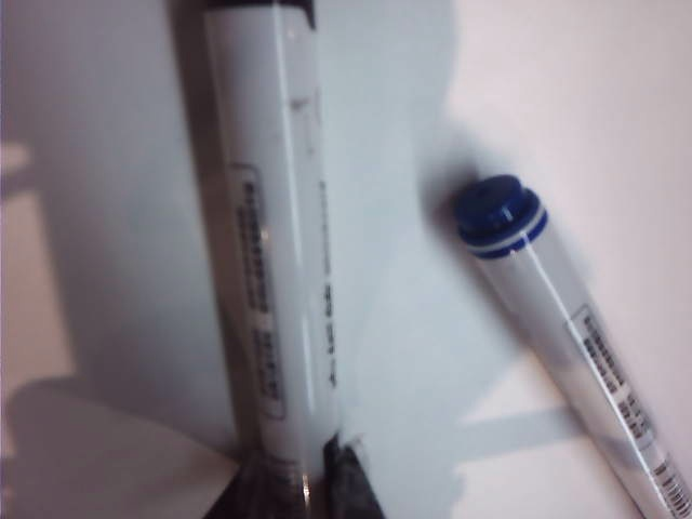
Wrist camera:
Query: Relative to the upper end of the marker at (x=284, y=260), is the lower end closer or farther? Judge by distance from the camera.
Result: farther
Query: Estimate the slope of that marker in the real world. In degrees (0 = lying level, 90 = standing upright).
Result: 5 degrees
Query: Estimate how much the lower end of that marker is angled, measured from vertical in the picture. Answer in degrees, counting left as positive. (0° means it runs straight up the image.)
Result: -5
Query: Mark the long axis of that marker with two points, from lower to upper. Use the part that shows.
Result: (x=308, y=518) and (x=259, y=0)
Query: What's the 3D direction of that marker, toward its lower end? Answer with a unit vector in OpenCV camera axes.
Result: x=0.05, y=0.96, z=0.28
